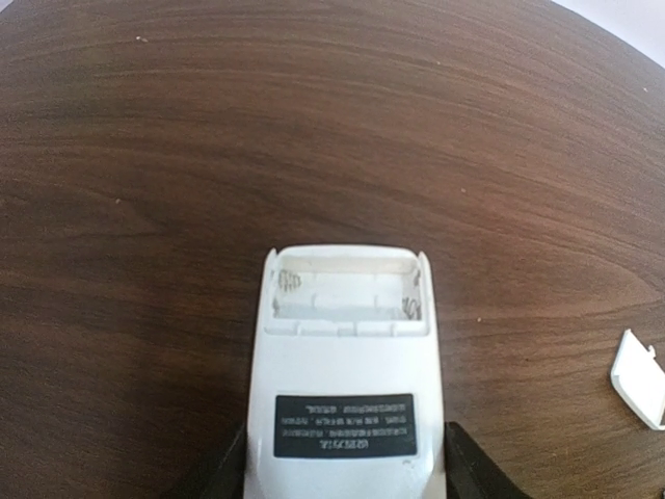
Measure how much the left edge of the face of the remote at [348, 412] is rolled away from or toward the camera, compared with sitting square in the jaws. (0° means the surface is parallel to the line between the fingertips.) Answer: 0 degrees
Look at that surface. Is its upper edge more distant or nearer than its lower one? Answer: more distant
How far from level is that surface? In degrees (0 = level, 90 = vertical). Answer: 14 degrees
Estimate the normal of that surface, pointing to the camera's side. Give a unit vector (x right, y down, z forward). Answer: (-0.02, -0.61, -0.79)
